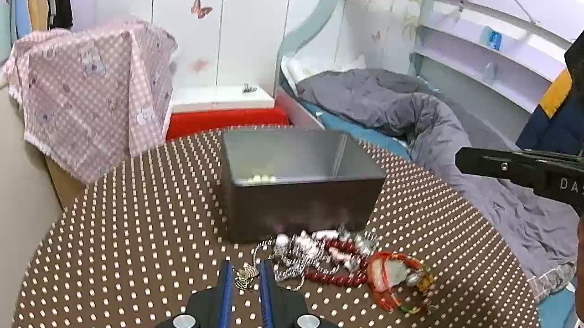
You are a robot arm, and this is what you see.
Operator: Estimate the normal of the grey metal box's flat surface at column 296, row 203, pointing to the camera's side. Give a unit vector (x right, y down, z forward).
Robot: (0.30, 0.52, -0.80)
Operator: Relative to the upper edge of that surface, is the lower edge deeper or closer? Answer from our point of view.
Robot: Deeper.
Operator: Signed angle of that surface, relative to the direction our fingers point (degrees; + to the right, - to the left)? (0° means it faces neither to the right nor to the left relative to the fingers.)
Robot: 10
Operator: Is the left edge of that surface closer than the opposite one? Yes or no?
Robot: Yes.
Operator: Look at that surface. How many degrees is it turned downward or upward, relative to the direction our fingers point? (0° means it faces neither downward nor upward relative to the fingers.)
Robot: Down by 24°.
